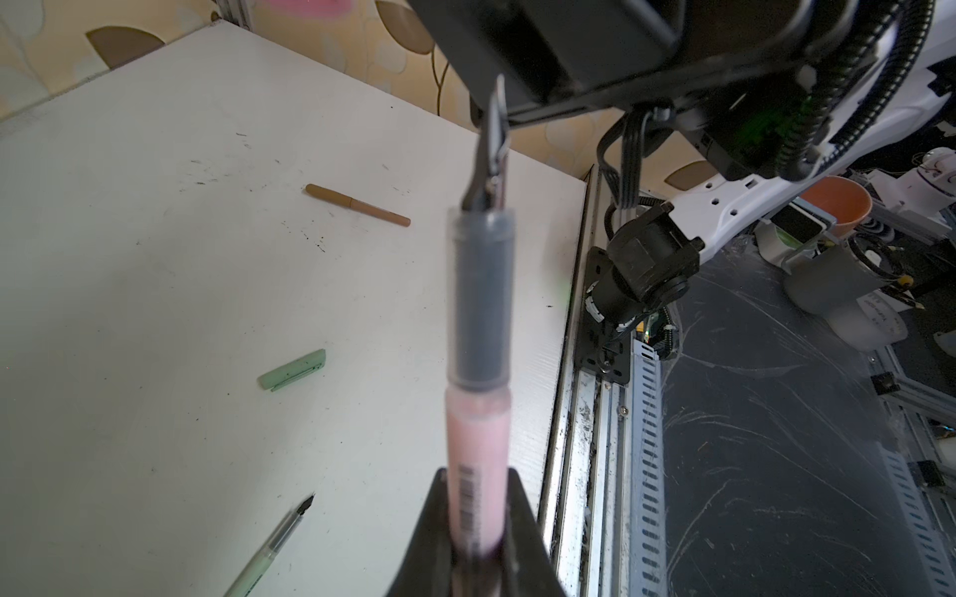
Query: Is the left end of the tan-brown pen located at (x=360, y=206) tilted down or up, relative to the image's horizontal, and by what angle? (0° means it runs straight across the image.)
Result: Up by 19 deg.
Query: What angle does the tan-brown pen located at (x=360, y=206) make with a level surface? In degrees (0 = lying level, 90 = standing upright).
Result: 1 deg.
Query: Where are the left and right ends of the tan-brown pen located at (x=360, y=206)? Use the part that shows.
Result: (x=305, y=188) and (x=410, y=223)
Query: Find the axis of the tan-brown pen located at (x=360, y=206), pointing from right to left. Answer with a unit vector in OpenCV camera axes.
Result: [-0.95, -0.29, -0.12]
